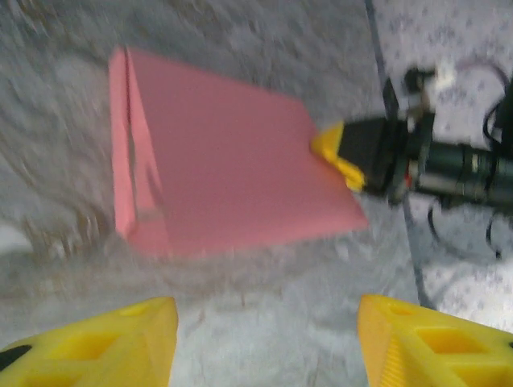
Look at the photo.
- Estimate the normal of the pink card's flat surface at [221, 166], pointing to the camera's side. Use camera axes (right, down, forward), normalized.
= [0.57, -0.51, -0.64]
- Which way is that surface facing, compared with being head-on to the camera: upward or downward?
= Upward
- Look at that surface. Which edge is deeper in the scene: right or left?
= The right edge
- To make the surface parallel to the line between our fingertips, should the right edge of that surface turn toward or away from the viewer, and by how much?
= Turn it 37 degrees toward the viewer
